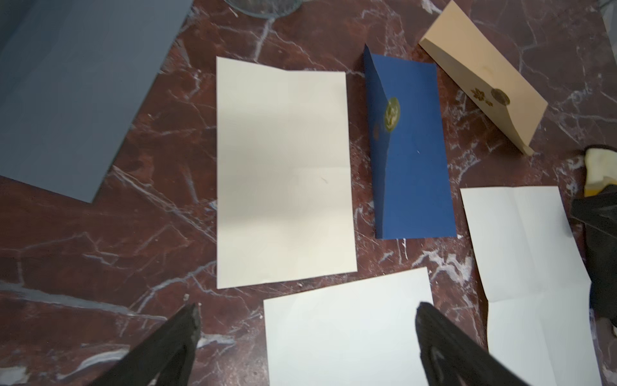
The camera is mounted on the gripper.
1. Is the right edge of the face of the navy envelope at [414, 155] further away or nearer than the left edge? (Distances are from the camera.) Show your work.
Normal (right, down, forward): [0.23, -0.16, -0.96]
Result: Further away
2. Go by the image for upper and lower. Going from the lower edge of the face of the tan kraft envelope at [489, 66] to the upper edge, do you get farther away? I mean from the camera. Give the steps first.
Normal (right, down, forward): [0.24, -0.15, -0.96]
Result: Yes
